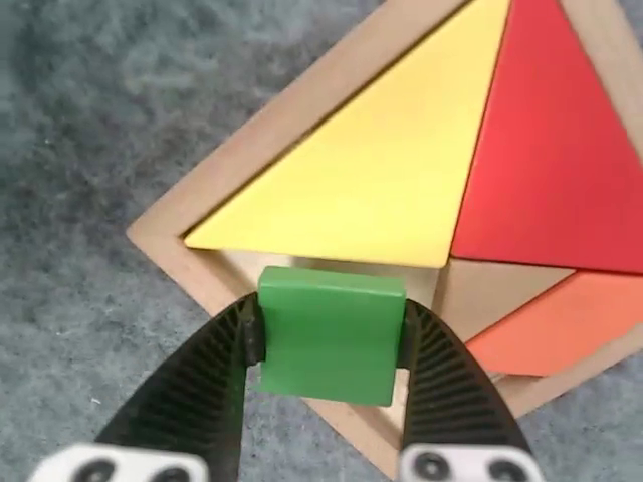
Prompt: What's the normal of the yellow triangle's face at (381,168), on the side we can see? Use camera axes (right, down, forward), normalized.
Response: x=0.03, y=0.40, z=-0.92

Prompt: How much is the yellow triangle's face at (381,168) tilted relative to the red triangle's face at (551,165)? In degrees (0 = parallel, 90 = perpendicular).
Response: 2 deg

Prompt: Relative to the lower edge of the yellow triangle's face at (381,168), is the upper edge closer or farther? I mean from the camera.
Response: closer

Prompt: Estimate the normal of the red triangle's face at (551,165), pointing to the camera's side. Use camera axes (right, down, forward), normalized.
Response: x=0.05, y=0.42, z=-0.90

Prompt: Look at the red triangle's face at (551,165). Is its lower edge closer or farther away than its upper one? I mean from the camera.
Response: farther away

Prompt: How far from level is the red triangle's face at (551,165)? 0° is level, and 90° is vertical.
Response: 1 deg

